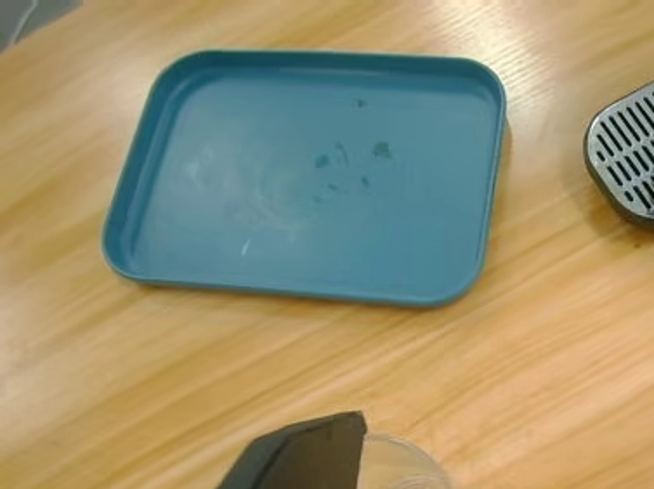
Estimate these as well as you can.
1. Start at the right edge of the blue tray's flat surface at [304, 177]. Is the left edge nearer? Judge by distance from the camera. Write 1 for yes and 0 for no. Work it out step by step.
Normal (right, down, forward): x=-0.41, y=-0.50, z=-0.76
Result: 0
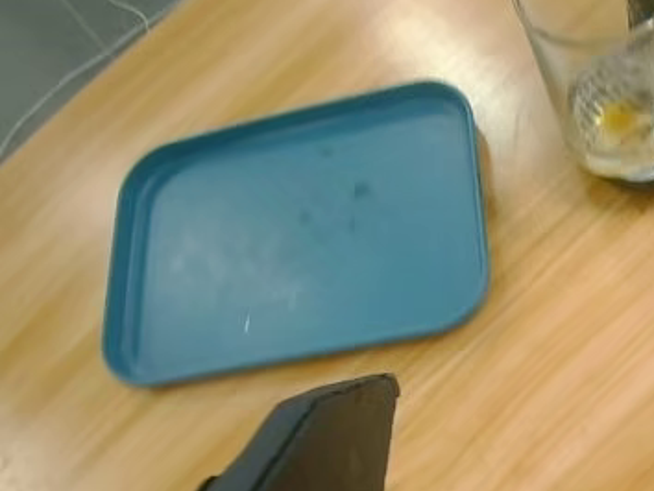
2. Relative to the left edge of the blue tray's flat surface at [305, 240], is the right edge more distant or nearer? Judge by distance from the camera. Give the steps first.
Normal (right, down, forward): x=-0.52, y=-0.47, z=-0.71
Result: Nearer
